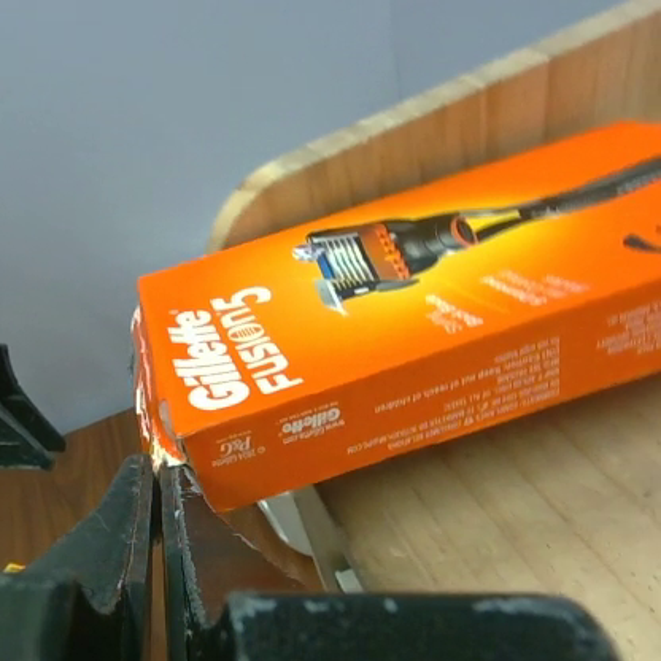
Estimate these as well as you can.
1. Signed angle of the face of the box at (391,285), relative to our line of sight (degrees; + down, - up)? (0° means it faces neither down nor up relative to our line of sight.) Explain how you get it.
Normal (right, down, forward): [-0.11, -0.84, -0.53]
Result: -61
